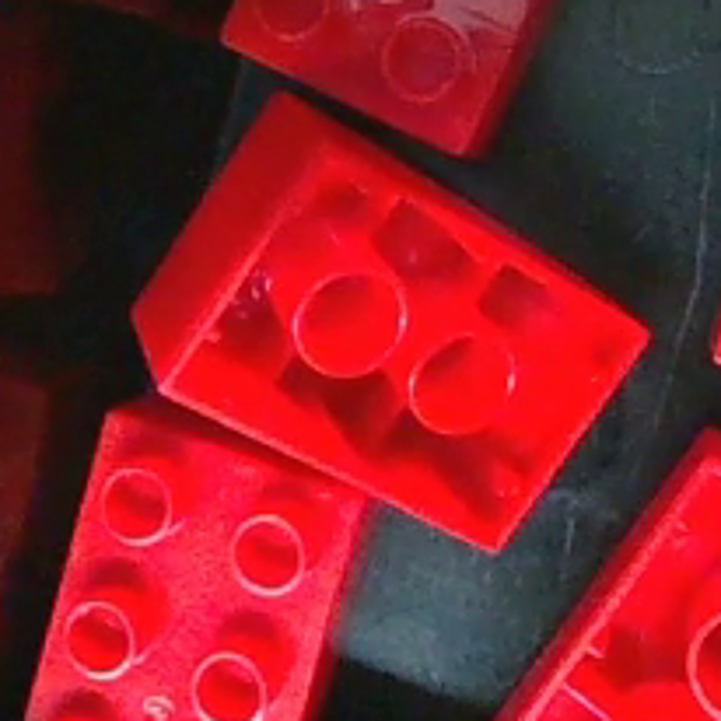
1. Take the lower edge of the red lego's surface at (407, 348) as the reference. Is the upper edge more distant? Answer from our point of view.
No.
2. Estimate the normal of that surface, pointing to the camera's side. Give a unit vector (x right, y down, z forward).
x=0.05, y=0.22, z=-0.97
